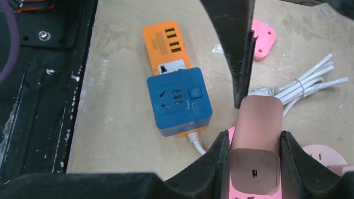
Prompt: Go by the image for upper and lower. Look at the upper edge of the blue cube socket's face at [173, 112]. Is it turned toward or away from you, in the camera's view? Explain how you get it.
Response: Normal (right, down, forward): [-0.03, -0.24, -0.97]
Result: Away from me

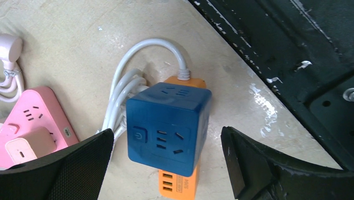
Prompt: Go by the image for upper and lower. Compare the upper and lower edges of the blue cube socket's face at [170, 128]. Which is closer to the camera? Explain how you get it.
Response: Normal (right, down, forward): [-0.28, 0.29, -0.92]
Result: The upper edge

